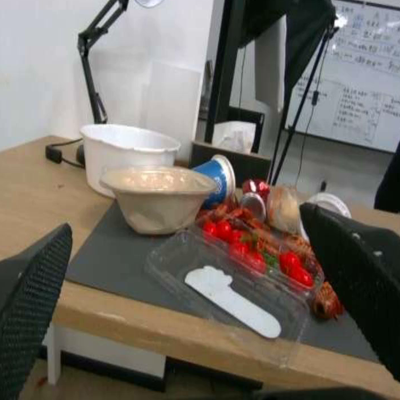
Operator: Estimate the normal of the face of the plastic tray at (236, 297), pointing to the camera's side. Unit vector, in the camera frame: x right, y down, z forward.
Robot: (0.16, -0.92, -0.36)
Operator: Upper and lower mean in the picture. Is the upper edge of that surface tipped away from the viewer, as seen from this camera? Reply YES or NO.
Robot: YES
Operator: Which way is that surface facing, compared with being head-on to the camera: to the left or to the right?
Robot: to the right
